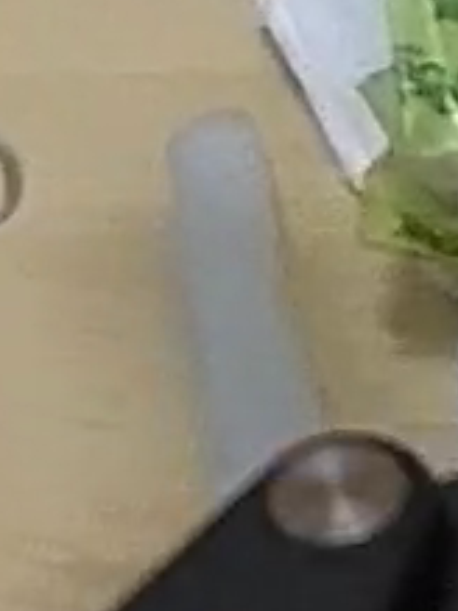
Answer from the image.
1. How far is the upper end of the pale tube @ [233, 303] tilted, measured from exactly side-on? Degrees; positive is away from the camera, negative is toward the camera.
46
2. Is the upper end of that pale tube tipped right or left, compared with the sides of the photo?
left
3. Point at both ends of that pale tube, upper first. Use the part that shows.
[205, 110] and [269, 494]
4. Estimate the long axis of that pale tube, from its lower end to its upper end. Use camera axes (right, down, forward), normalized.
x=-0.08, y=-0.69, z=0.71
